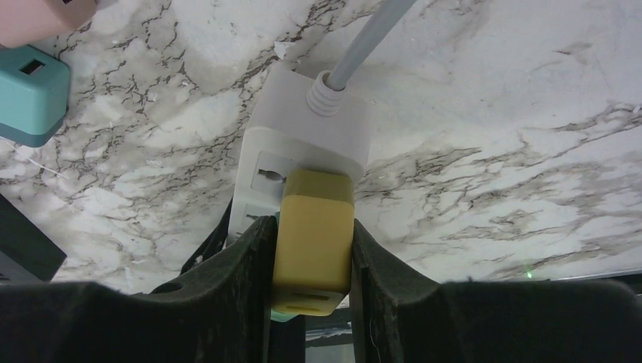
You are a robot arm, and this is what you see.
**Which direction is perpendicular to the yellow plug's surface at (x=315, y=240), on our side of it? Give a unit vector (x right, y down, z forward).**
[0.14, -0.40, -0.90]

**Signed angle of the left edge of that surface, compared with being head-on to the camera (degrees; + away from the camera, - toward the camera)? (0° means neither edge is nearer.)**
-7

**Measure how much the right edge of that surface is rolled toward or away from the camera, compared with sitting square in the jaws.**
9 deg away from the camera.

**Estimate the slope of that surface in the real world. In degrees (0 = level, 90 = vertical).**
72 deg.

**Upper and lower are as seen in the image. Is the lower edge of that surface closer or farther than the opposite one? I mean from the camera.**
Closer.

